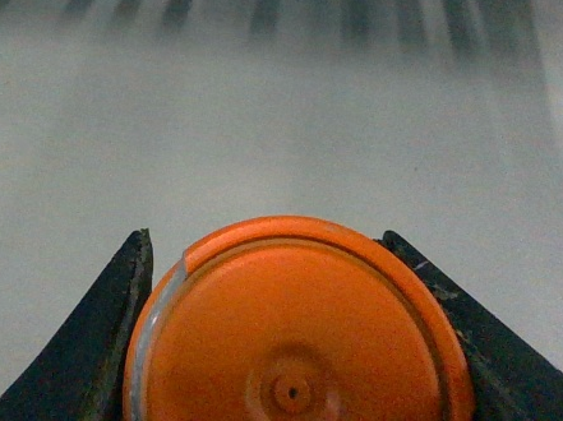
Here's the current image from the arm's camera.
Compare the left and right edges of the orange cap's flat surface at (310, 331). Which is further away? Right.
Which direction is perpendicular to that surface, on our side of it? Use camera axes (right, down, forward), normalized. x=0.12, y=-0.28, z=-0.95
